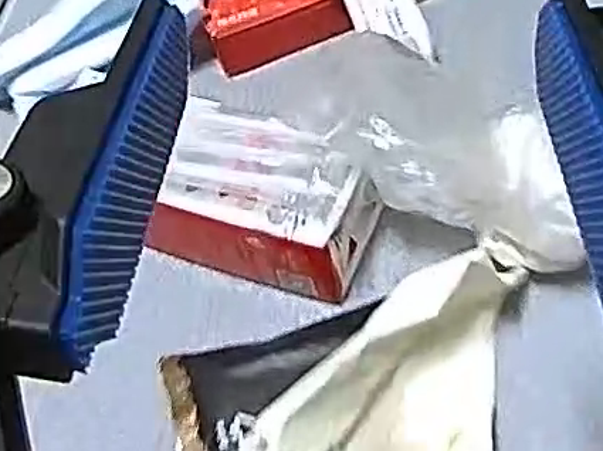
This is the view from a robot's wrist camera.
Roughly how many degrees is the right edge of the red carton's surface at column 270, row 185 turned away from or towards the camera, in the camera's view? towards by 14°
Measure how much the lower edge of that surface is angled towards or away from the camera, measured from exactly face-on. towards by 34°
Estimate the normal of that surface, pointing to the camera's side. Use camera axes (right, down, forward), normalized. [-0.18, -0.50, -0.85]
